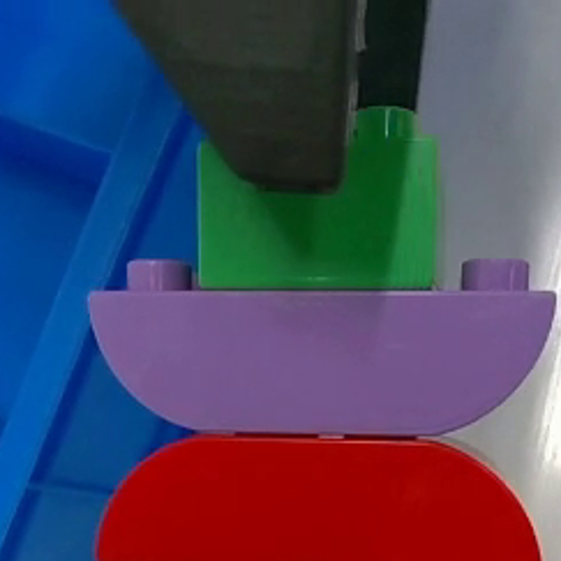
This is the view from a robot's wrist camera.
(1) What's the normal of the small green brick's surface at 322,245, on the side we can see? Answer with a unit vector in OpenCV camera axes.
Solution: x=-0.21, y=-0.13, z=-0.97
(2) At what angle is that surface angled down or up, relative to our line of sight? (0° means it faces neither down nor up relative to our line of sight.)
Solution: up by 10 degrees
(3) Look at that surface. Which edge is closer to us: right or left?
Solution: right
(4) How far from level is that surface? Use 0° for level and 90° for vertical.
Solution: 12 degrees
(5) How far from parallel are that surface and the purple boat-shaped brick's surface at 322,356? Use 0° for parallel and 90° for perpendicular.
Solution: 4 degrees
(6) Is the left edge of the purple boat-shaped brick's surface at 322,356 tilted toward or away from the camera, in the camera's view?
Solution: away
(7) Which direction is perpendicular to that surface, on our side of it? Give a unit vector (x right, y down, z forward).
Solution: x=-0.21, y=-0.06, z=-0.98
